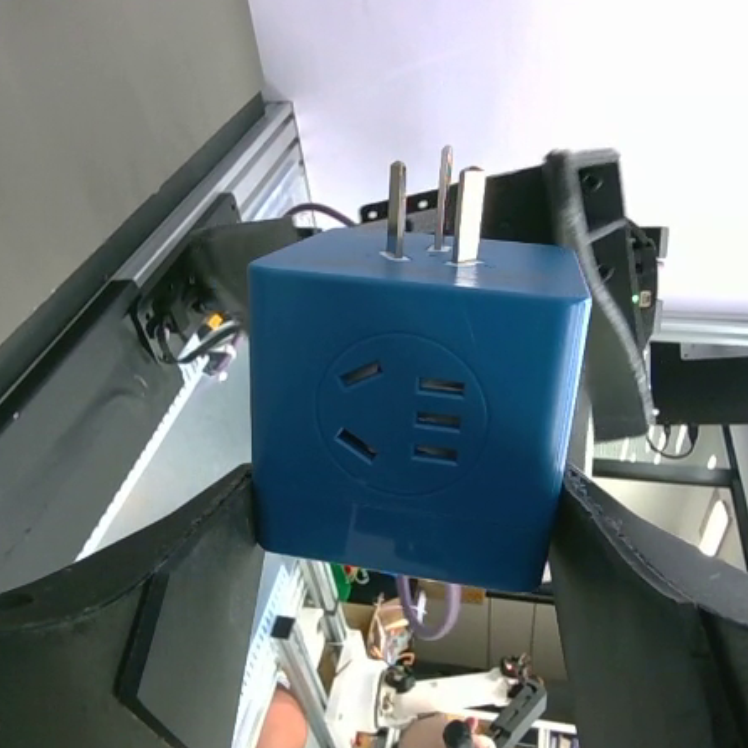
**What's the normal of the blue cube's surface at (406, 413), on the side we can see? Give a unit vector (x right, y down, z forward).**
[-0.19, 0.32, -0.93]

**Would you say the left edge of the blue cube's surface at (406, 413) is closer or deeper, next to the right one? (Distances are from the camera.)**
Deeper

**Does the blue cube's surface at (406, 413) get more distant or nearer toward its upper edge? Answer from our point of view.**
Nearer

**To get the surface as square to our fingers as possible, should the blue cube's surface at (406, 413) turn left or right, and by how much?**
Turn it 9° right

